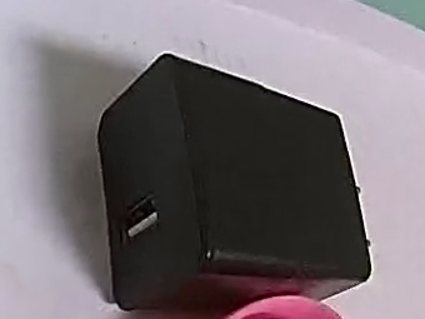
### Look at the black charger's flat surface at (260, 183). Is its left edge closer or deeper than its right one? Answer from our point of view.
Closer.

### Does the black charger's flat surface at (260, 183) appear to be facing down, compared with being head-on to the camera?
No.

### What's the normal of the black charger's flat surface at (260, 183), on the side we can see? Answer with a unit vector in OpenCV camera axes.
[0.65, -0.39, -0.65]

